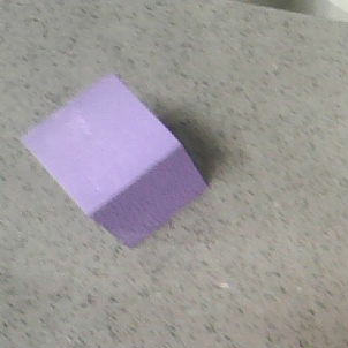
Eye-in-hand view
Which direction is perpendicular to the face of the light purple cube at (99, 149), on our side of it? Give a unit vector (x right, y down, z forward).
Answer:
x=-0.26, y=-0.40, z=-0.88
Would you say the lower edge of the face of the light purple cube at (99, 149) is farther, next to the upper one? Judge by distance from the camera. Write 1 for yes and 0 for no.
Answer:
0
